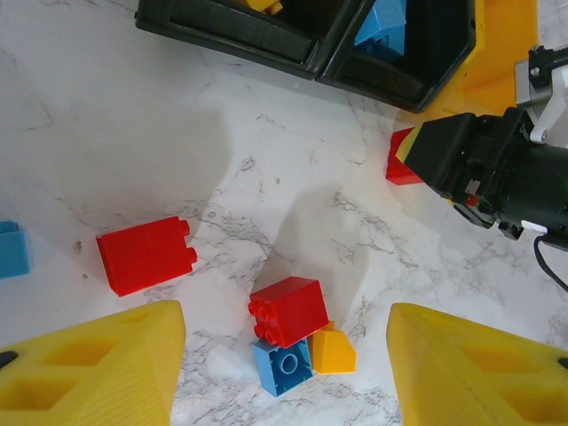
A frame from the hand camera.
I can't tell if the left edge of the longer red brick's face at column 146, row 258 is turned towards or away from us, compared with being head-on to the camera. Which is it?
Towards
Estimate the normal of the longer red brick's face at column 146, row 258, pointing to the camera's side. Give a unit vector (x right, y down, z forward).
x=0.54, y=-0.07, z=-0.84
